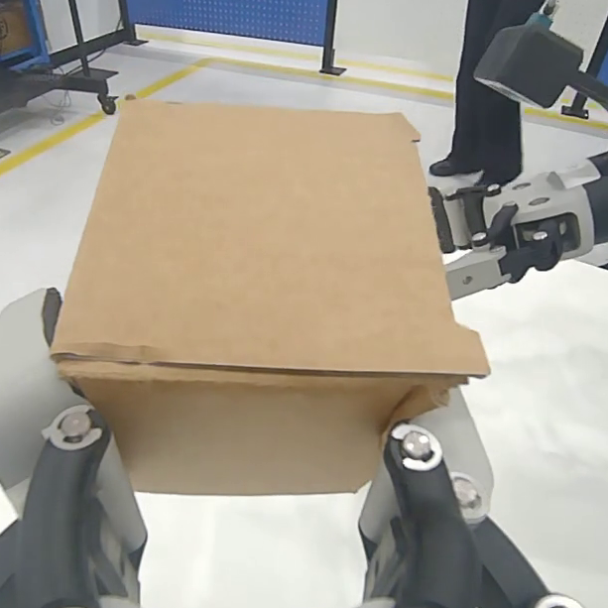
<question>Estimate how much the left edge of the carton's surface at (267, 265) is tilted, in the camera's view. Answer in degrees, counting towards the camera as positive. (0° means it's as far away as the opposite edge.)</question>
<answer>6</answer>
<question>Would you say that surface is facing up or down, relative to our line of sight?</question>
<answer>up</answer>
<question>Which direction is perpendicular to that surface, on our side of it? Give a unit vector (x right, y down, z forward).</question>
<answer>[0.15, -0.57, -0.81]</answer>
